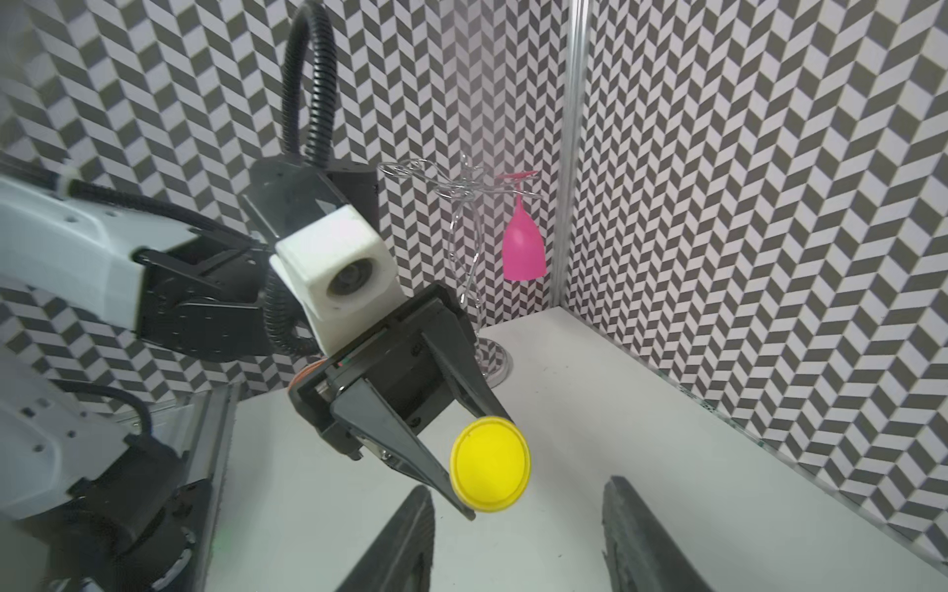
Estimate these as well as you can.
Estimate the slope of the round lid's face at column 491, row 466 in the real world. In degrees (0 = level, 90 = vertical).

43°

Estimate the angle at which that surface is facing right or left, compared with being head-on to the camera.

right by 6°

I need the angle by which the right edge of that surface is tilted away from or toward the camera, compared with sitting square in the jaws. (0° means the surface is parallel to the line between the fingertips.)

away by 7°

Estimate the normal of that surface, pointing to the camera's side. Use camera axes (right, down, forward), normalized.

x=0.06, y=-0.38, z=-0.92

